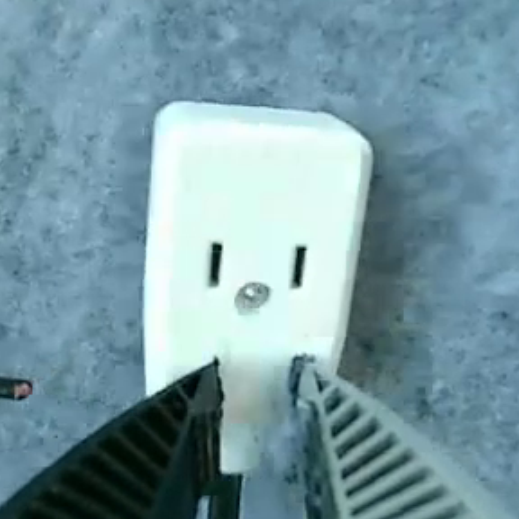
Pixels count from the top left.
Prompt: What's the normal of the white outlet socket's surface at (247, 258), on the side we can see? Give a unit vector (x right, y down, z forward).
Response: [-0.08, 0.43, -0.90]

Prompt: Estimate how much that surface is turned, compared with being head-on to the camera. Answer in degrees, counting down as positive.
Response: 25

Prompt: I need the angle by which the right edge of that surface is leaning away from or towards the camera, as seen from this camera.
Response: 6 degrees towards

